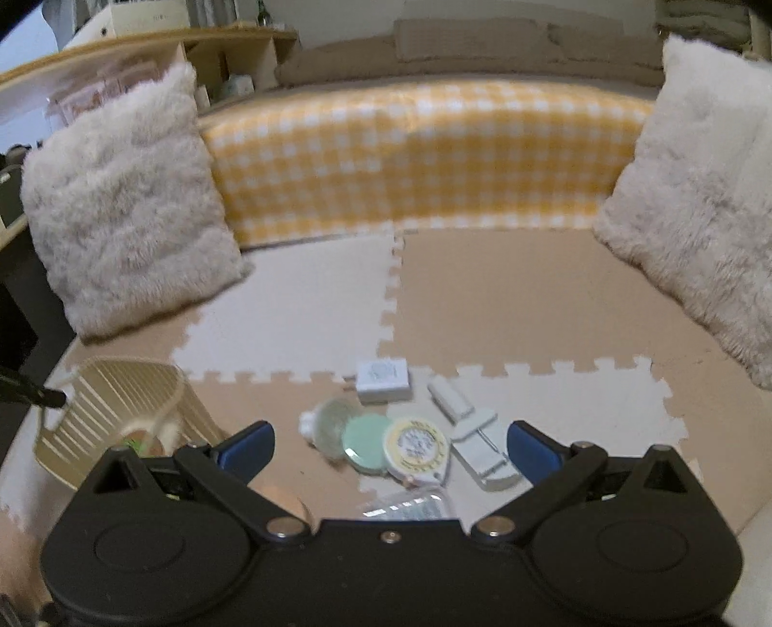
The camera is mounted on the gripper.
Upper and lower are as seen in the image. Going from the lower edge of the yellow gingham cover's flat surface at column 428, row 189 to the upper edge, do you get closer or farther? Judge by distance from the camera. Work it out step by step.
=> Normal (right, down, forward): x=-0.07, y=0.78, z=-0.63
Result: Closer.
